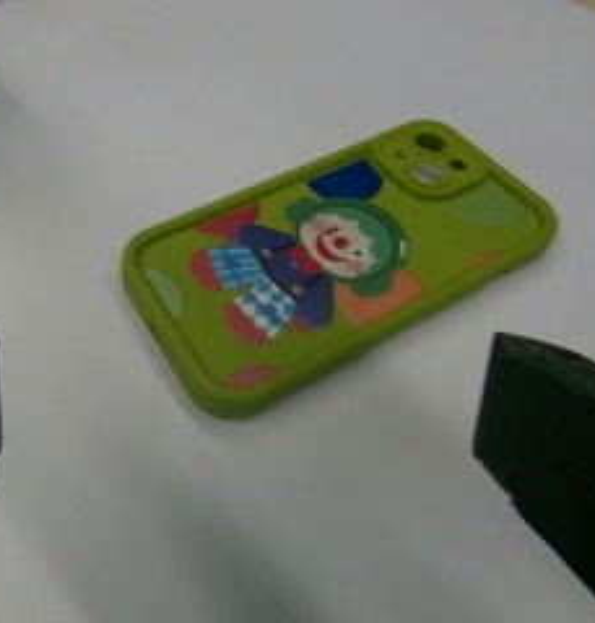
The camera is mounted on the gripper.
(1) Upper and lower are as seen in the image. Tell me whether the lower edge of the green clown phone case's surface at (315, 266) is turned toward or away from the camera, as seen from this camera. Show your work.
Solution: Normal (right, down, forward): [0.14, -0.55, -0.82]
Result: toward
